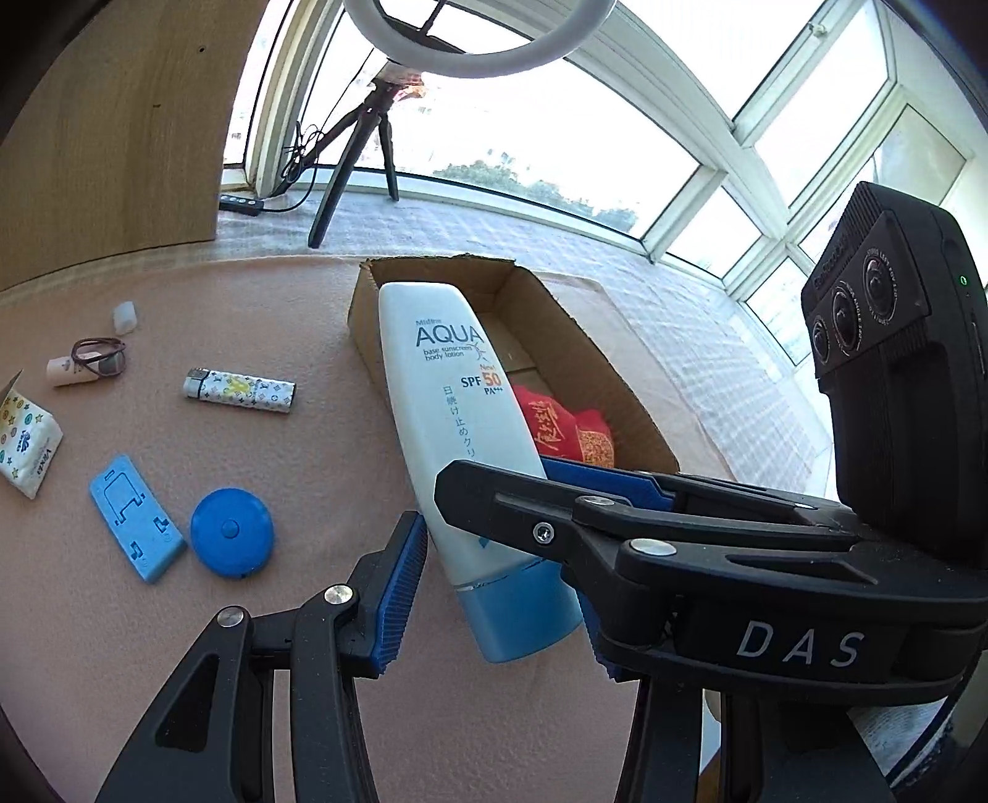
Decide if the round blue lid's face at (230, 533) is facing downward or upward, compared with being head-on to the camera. Upward
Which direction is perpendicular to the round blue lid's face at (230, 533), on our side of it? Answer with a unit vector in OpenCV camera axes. x=0.43, y=-0.58, z=-0.69
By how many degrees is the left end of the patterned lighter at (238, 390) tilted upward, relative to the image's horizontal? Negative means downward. 9
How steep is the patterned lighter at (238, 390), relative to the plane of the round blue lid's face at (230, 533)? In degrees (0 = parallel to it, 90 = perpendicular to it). 0 degrees
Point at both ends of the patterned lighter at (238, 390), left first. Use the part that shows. (184, 381) and (293, 399)
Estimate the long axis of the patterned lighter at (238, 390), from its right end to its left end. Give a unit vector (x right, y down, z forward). x=-0.90, y=-0.17, z=-0.41
